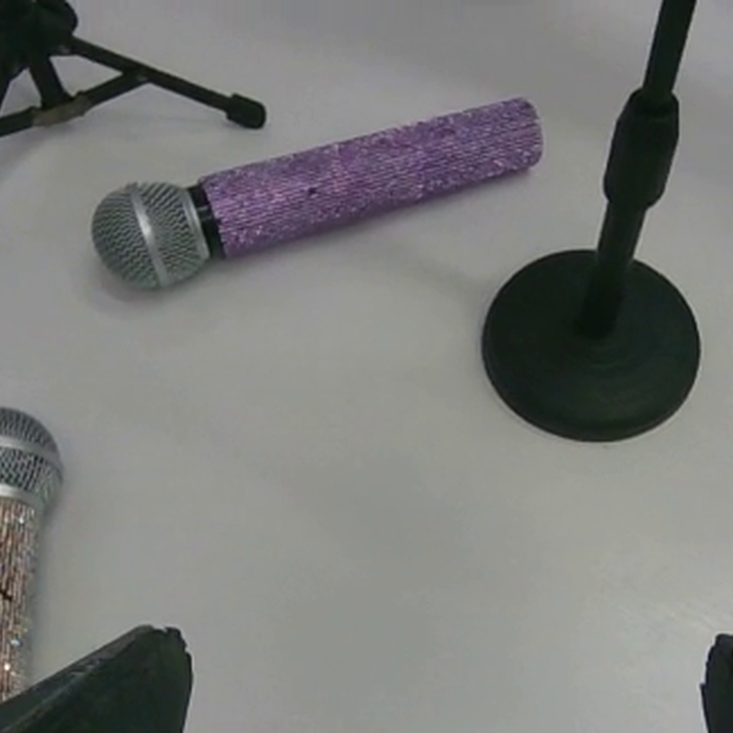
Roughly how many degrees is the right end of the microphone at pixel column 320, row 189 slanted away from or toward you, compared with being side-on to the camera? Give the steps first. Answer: Ends: right column 539, row 128; left column 98, row 253
Axis, left to right (right, down, forward): [0.92, -0.32, 0.21]
Result: 14 deg away from me
